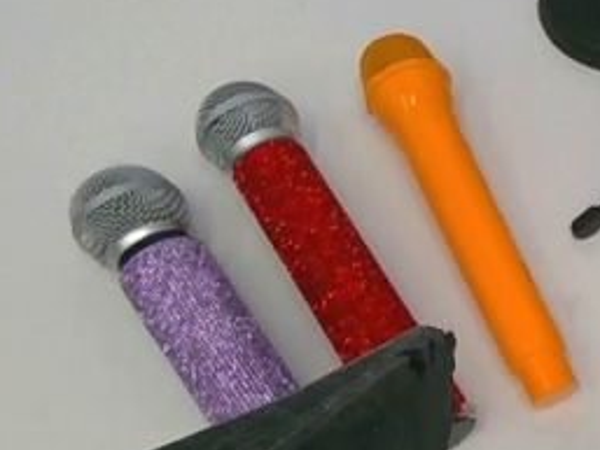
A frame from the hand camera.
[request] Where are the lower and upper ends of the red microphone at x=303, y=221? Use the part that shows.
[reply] x=377, y=347 and x=224, y=87
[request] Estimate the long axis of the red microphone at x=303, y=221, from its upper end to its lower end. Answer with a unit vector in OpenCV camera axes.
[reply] (0.40, 0.76, -0.51)
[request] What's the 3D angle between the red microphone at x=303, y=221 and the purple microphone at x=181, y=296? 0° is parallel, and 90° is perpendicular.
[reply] 6°
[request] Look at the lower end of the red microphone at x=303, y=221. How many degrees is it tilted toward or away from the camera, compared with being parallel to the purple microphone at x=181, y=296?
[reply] 3° toward
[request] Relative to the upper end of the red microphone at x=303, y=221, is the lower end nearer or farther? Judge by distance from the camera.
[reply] nearer
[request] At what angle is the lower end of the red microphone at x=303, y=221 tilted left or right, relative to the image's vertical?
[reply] 30° right
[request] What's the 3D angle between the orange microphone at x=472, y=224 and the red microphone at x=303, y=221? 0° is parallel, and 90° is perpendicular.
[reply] 7°
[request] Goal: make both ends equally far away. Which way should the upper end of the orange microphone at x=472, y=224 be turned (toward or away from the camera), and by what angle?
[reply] turn it 29° toward the camera
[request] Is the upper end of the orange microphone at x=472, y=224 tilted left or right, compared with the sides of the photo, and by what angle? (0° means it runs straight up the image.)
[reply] 26° left
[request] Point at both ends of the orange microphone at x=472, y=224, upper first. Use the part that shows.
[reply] x=381, y=38 and x=558, y=401
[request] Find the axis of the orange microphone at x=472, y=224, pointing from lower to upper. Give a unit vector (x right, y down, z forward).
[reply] (-0.30, -0.80, 0.51)
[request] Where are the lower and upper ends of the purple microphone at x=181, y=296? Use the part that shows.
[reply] x=259, y=412 and x=97, y=173
